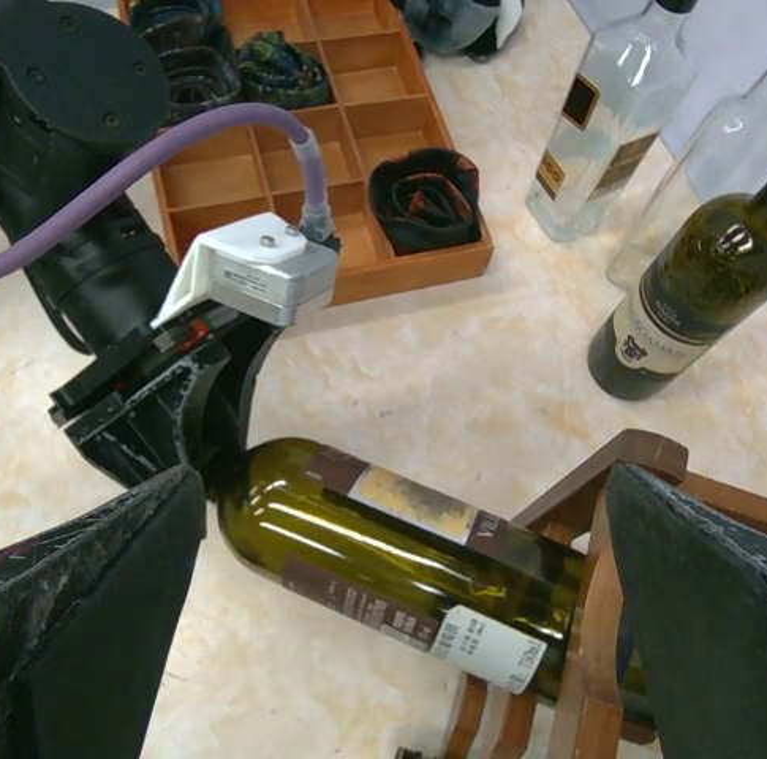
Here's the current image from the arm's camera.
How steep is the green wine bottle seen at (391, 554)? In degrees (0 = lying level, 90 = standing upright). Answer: 7°
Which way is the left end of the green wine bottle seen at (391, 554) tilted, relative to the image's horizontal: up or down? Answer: up
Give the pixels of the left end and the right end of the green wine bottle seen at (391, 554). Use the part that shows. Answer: (213, 467) and (576, 642)
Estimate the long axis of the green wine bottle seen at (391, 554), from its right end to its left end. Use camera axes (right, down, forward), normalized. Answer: x=-0.89, y=-0.39, z=0.22
